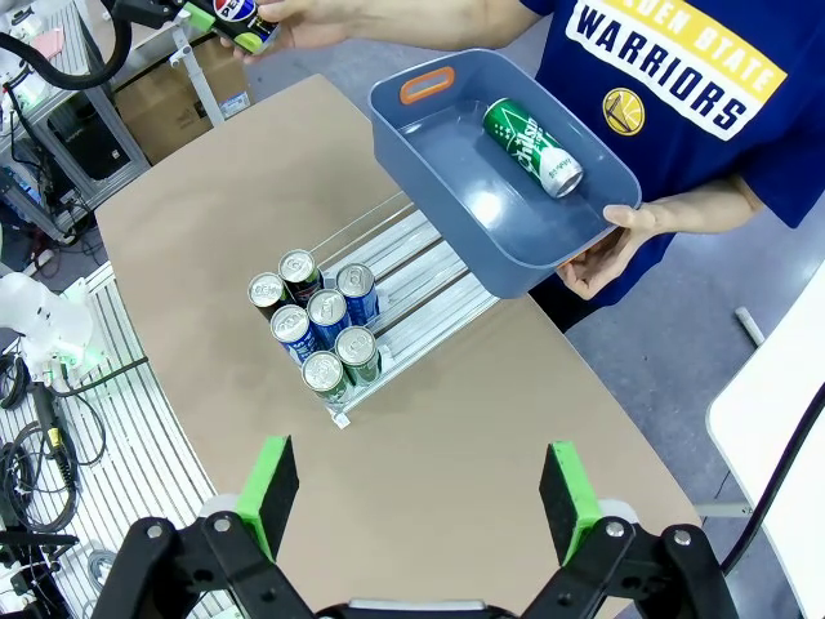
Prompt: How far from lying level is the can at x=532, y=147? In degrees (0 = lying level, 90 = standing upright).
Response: 0°

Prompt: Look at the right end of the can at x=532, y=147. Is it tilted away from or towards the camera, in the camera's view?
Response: towards

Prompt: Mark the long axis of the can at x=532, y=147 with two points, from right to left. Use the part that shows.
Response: x=573, y=189 and x=489, y=107

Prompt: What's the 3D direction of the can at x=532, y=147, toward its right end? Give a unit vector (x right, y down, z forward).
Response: (0.56, 0.77, -0.30)

